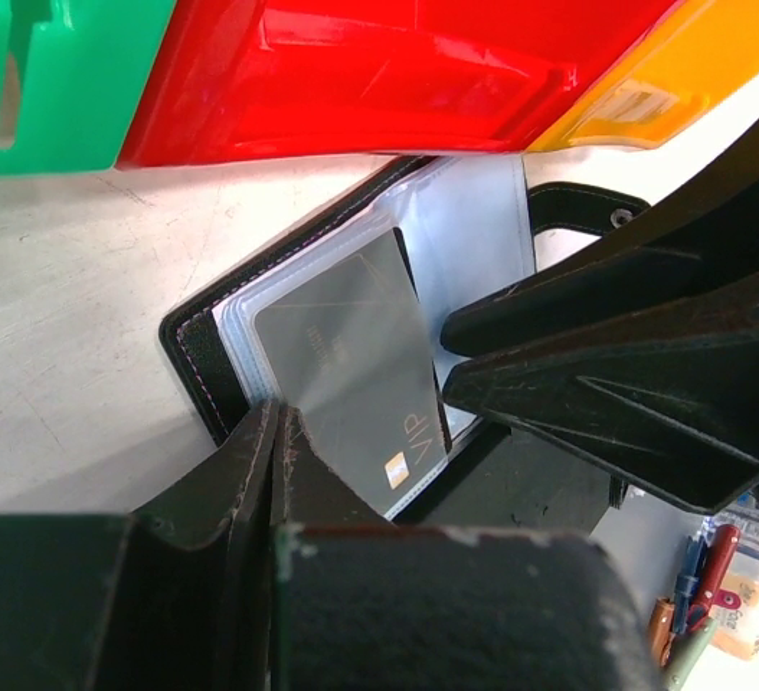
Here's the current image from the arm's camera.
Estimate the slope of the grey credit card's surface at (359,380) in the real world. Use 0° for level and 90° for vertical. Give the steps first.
Normal (right, down, forward): (0.75, 0.17, -0.63)
Up: (0.77, 0.19, -0.61)
Result: 2 degrees

